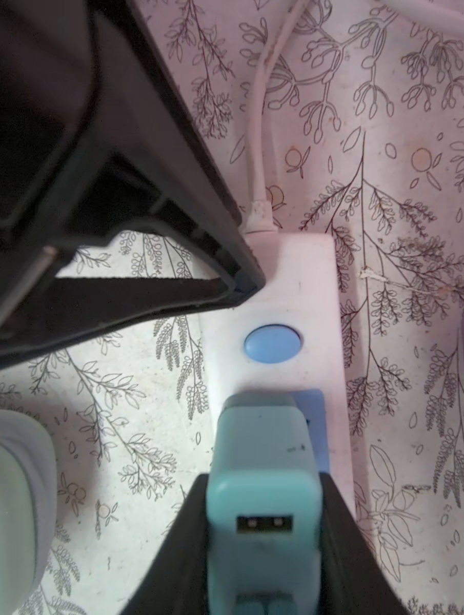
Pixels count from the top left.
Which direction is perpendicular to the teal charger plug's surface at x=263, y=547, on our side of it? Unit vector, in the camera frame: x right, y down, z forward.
(-0.07, 0.08, -0.99)
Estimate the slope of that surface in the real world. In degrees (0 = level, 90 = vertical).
2°
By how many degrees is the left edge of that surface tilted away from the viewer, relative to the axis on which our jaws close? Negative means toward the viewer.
-1
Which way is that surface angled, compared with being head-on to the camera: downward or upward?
down
